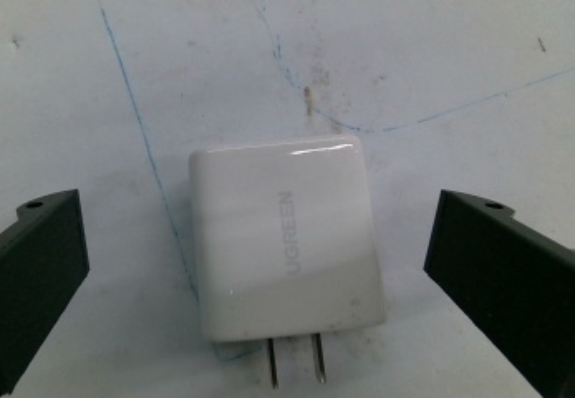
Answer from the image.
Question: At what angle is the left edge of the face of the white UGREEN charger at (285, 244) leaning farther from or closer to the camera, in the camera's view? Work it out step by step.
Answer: Normal (right, down, forward): [0.16, -0.14, -0.98]
Result: Closer by 9°

